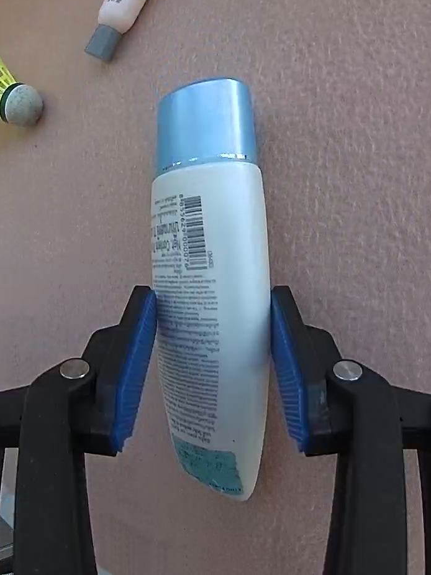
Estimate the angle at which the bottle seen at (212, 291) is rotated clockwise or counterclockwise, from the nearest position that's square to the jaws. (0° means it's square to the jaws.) 3° CCW
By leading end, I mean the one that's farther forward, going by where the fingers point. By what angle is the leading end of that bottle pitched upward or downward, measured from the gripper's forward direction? 66° up
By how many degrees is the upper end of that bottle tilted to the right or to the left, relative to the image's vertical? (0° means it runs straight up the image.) 2° left
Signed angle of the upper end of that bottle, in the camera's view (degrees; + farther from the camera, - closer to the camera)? -6
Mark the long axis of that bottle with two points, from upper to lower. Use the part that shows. (203, 79) and (221, 501)
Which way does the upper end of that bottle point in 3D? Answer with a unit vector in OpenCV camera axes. x=-0.04, y=-1.00, z=-0.07
